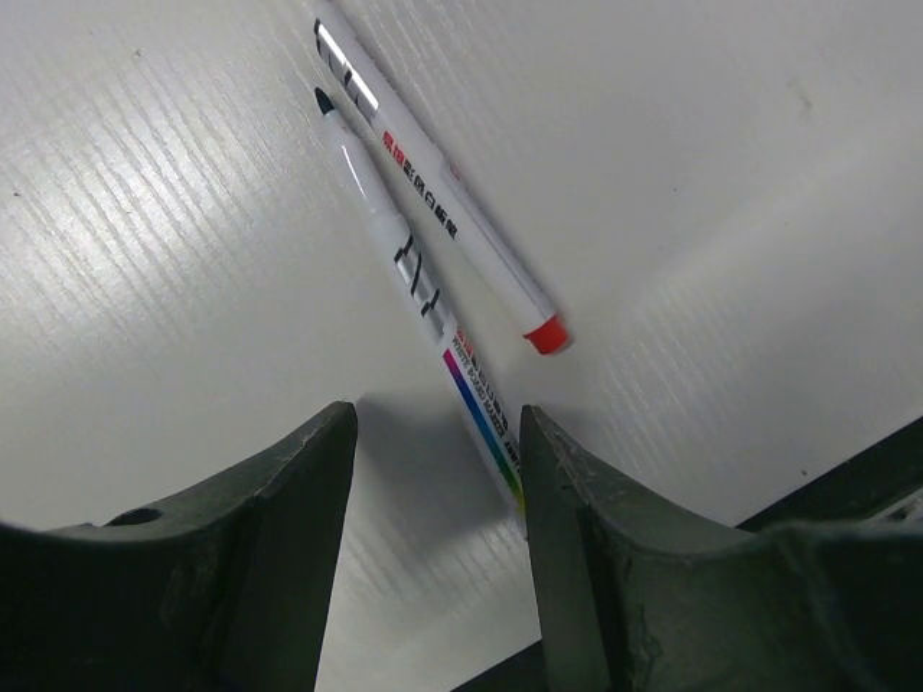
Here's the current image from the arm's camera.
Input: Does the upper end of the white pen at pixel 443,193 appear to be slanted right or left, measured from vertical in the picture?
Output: Left
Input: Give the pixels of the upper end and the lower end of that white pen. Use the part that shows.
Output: 310,9 and 557,351
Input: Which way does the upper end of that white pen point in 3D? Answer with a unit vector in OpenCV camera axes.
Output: (-0.59, -0.79, -0.16)
